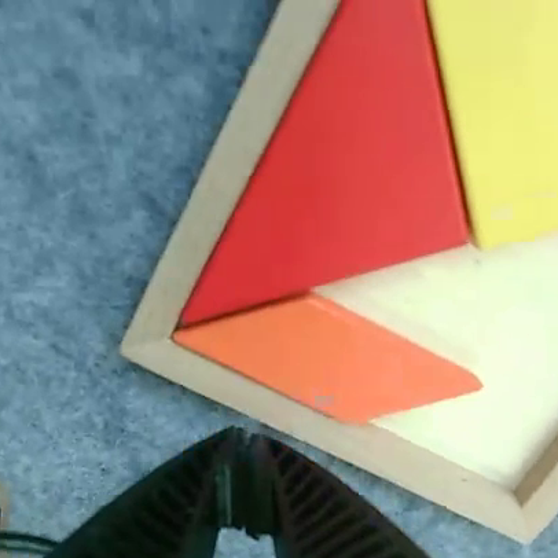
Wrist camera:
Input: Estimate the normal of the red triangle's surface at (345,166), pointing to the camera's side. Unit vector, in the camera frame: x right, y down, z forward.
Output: (-0.04, 0.30, -0.95)
